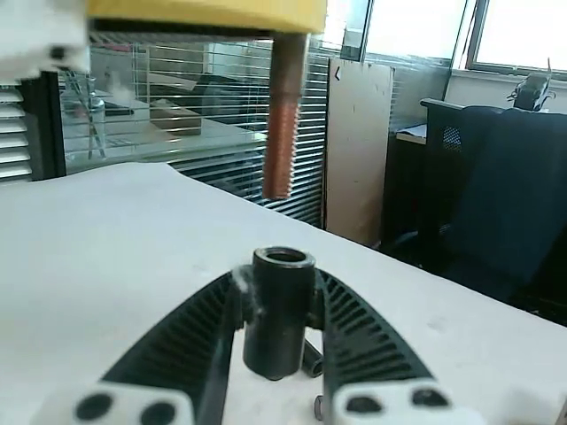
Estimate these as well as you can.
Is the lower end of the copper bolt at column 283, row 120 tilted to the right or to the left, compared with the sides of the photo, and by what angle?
6 deg to the left
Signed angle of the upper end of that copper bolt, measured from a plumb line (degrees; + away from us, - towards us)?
10
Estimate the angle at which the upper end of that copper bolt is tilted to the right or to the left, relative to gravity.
1 deg to the right
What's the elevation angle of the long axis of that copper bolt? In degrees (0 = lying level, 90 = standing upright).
80 deg
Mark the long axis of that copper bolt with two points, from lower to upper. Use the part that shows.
column 274, row 198 and column 292, row 33
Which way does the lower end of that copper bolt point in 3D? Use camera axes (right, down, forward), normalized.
(-0.11, 0.97, 0.21)
